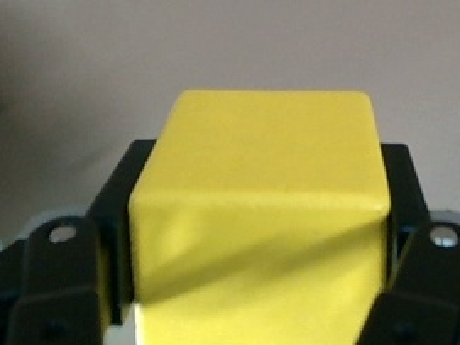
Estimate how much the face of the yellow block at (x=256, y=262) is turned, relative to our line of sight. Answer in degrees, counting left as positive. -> 6
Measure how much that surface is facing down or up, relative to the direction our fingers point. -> down by 1°
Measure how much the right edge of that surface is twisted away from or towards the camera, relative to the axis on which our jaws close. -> towards the camera by 1°
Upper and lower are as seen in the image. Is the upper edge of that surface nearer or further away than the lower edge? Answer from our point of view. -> nearer
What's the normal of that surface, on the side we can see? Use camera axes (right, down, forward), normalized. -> (-0.13, 0.45, -0.88)
